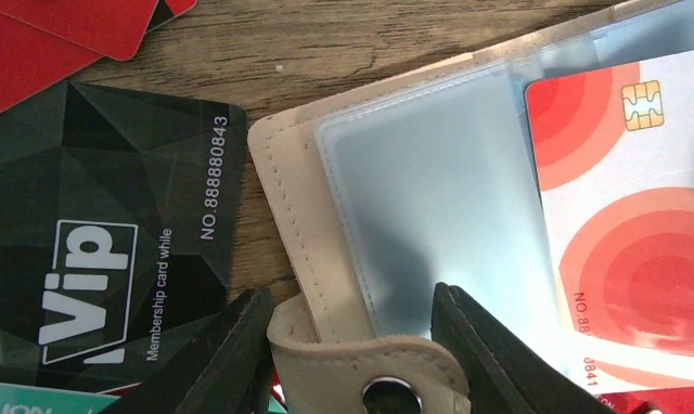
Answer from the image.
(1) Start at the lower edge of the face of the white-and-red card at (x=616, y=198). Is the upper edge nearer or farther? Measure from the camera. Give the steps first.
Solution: Normal (right, down, forward): (-0.06, 0.22, -0.97)
Result: Nearer.
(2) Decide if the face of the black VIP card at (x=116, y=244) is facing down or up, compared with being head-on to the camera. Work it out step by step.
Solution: Normal (right, down, forward): (0.27, 0.17, -0.95)
Result: Down.
